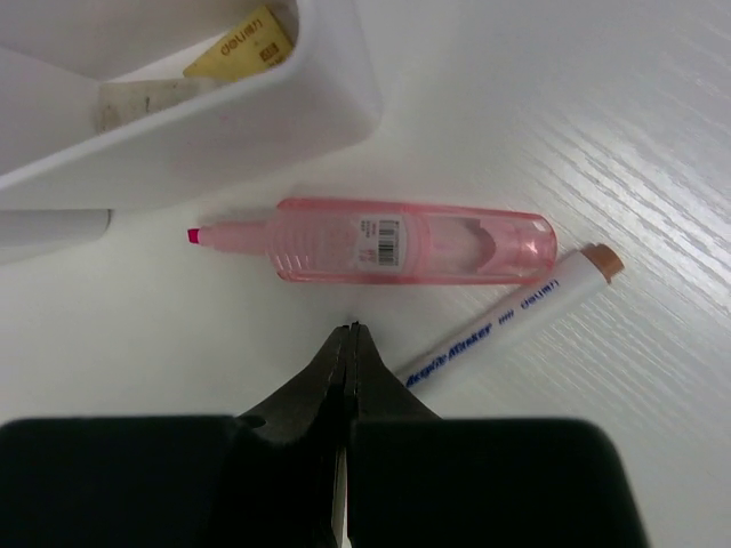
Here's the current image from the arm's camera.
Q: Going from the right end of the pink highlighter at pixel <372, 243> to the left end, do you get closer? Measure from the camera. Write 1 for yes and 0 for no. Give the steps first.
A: Ends: left <189, 239>; right <556, 248>
Axis, right to left (right, down, forward): (-0.99, -0.04, 0.16)
Result: 0
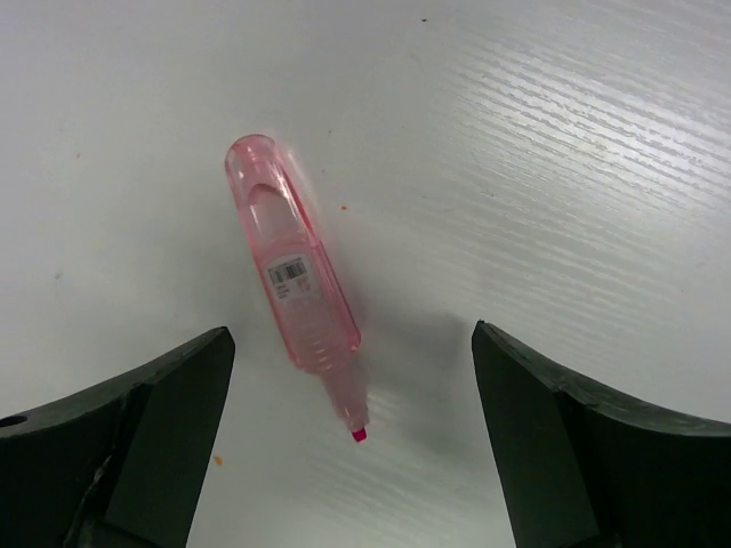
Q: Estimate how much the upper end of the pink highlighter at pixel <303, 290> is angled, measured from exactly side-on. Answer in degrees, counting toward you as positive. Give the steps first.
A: Ends: upper <239, 138>; lower <366, 438>
Axis, lower to upper (right, down, forward): (-0.37, -0.92, -0.11)
Result: 6
